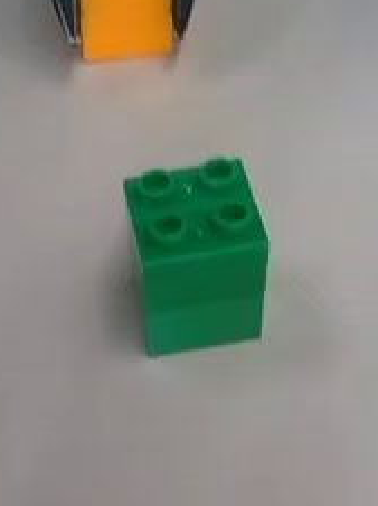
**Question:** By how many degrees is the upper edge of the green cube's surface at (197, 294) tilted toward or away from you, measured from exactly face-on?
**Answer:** 48 deg toward.

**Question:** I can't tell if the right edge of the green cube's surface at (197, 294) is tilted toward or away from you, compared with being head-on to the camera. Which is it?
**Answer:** Away.

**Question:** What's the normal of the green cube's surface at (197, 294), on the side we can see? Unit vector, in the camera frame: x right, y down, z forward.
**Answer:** x=0.20, y=0.70, z=-0.69

